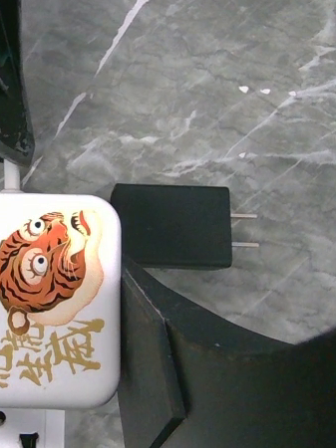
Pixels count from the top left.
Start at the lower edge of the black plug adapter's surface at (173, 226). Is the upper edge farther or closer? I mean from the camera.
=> Farther.
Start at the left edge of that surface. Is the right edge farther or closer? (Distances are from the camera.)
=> Farther.
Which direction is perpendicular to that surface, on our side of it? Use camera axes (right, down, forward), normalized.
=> [0.22, -0.15, -0.96]
